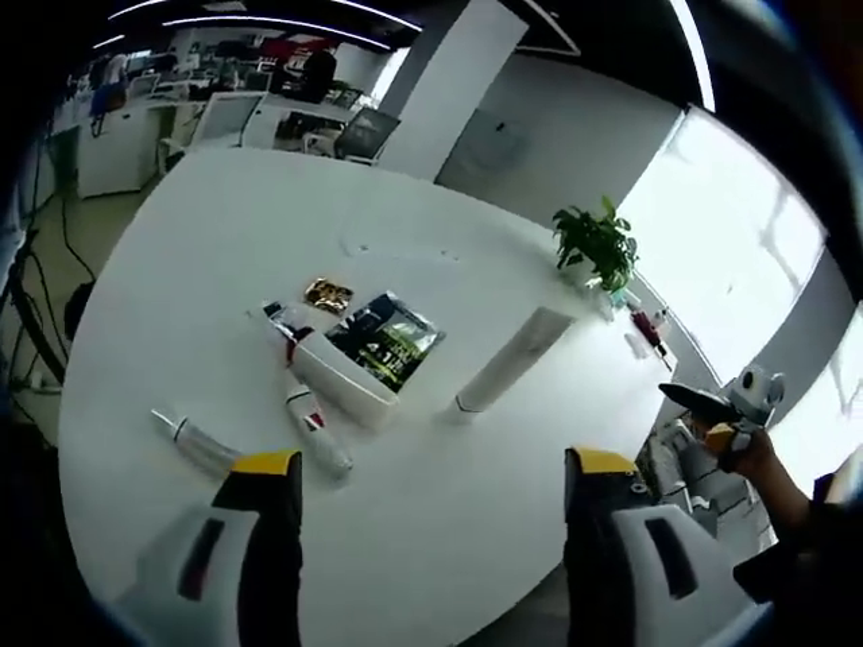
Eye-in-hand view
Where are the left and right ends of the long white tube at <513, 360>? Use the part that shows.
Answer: <459, 411> and <564, 307>
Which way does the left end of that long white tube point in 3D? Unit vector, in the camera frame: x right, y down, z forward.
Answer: (-0.46, 0.68, 0.58)
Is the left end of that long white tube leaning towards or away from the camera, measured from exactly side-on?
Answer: Away from the camera.
